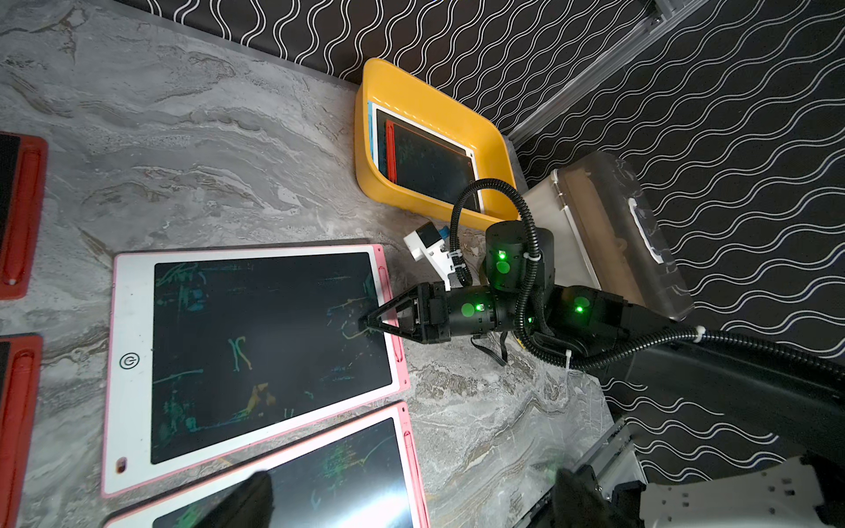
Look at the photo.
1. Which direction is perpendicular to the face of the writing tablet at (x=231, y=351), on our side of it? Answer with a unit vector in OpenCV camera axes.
[0.57, -0.18, -0.80]
